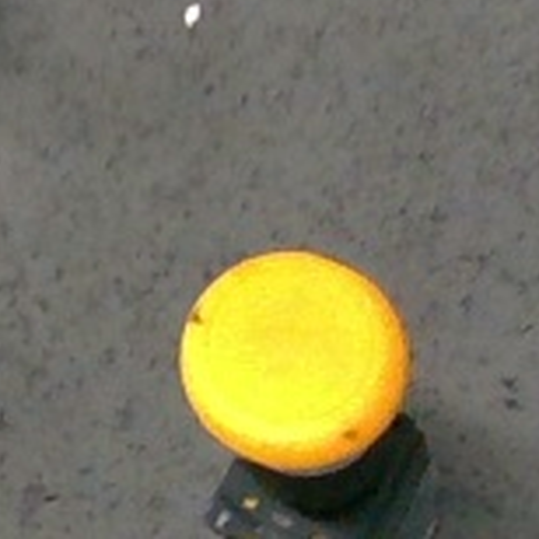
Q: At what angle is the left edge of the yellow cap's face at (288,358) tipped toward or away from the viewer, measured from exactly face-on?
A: 6 deg away from the viewer
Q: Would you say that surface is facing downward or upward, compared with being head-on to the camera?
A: upward
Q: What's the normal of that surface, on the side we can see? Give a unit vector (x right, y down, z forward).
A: x=-0.11, y=-0.54, z=-0.84
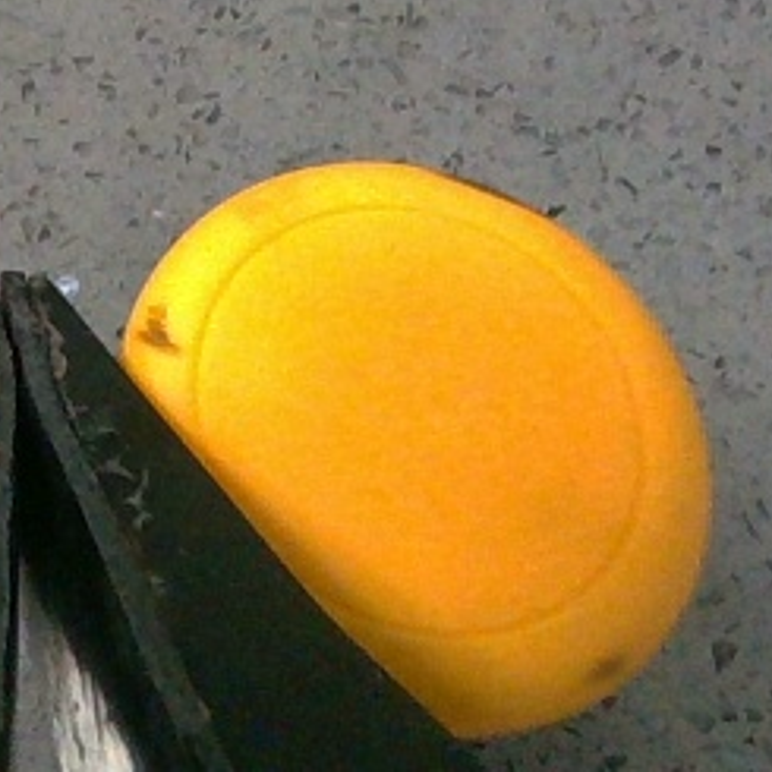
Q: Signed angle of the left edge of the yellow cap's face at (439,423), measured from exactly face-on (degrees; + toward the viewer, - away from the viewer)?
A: 15
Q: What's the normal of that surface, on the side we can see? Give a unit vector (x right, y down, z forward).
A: x=0.21, y=-0.31, z=-0.93
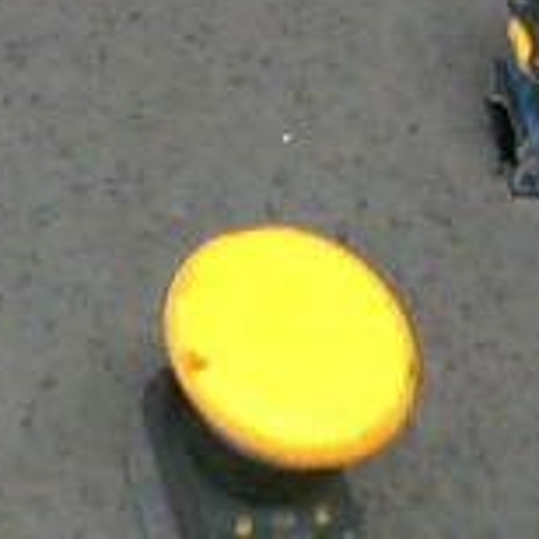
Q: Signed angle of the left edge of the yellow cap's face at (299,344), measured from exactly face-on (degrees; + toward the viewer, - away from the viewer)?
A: 14
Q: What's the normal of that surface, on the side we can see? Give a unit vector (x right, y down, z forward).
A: x=0.20, y=-0.47, z=-0.86
